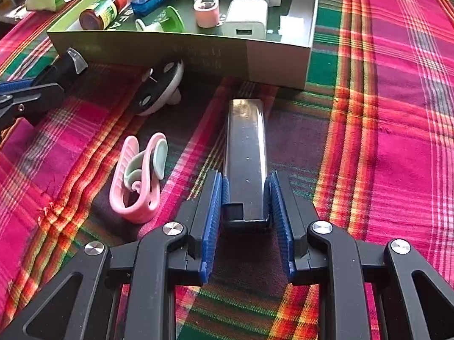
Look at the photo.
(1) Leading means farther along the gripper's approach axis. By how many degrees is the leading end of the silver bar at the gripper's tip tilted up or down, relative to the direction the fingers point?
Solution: 35 deg up
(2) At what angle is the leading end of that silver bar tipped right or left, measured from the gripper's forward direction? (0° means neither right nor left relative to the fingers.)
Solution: 2 deg left
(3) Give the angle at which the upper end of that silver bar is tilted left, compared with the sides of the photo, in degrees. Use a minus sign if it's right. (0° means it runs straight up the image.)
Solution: 2
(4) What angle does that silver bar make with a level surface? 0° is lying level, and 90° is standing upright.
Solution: 2 deg
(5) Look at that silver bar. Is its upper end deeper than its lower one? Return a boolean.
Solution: true
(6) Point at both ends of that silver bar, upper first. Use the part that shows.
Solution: (243, 99) and (248, 226)
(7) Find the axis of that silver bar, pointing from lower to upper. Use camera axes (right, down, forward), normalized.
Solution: [0.01, -0.88, 0.47]
